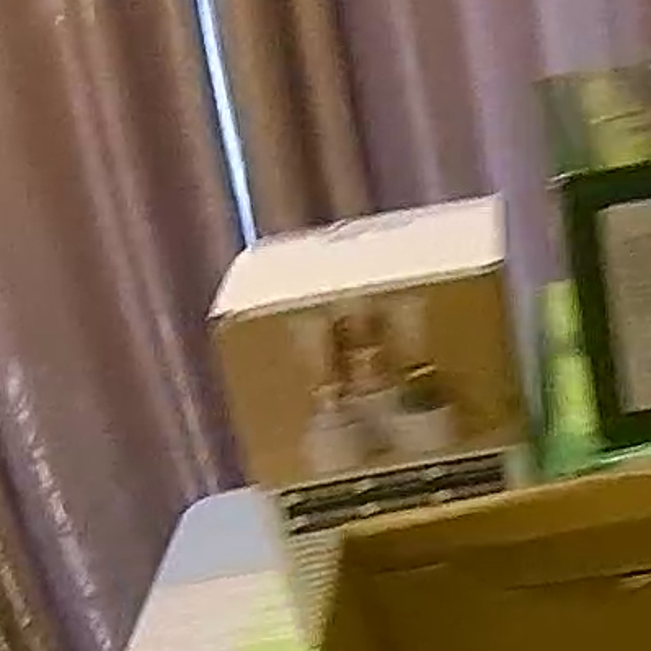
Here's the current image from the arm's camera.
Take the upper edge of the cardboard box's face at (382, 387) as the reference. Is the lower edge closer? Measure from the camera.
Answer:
No.
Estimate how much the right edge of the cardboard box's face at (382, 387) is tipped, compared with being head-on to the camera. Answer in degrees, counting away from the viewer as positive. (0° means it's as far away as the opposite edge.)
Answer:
-4
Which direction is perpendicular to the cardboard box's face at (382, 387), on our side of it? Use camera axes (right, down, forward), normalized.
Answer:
x=-0.12, y=0.30, z=-0.95
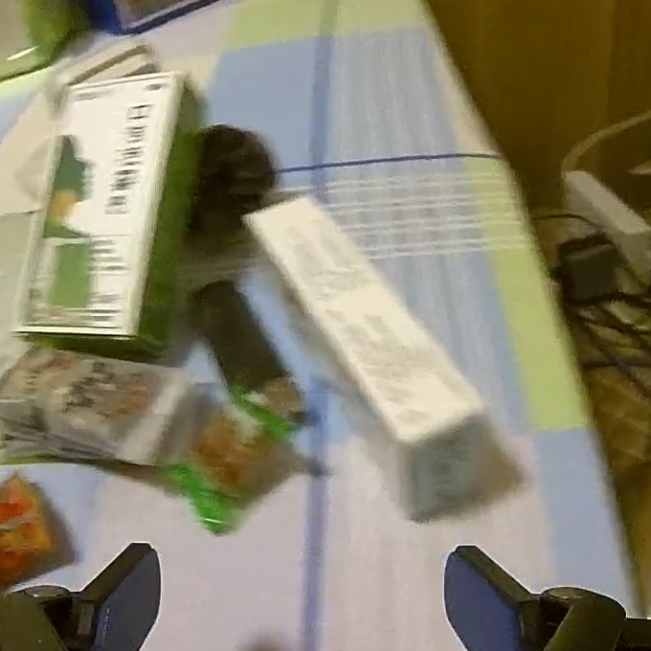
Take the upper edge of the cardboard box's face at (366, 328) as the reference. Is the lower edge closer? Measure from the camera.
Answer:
Yes.
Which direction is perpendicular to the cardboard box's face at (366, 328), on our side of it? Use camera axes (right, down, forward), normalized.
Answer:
x=-0.18, y=-0.70, z=-0.69
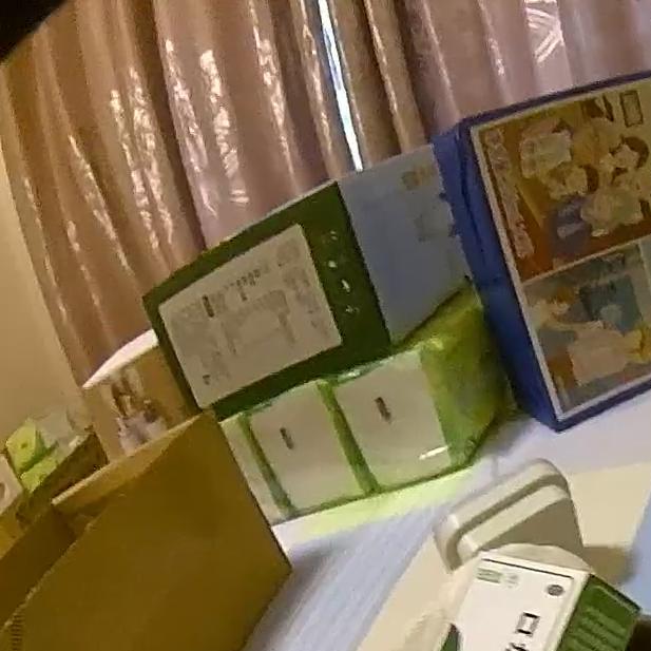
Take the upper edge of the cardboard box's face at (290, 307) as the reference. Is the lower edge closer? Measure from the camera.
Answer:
No.
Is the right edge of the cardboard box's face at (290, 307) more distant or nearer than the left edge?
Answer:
Nearer.
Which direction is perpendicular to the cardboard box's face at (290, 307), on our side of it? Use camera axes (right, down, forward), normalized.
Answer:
x=-0.48, y=0.33, z=-0.81
